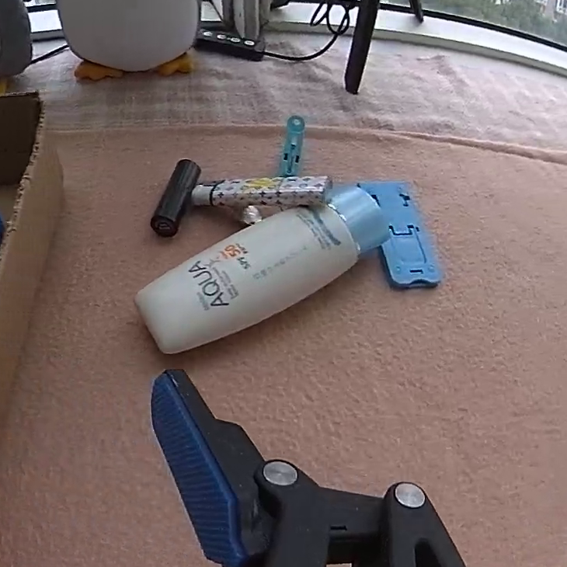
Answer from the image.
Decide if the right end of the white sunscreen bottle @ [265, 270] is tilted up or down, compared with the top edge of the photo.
up
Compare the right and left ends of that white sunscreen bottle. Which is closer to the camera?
left
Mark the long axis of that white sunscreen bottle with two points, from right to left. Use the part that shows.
[380, 208] and [145, 327]
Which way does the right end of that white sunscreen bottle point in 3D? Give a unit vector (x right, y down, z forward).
x=0.82, y=-0.40, z=0.41
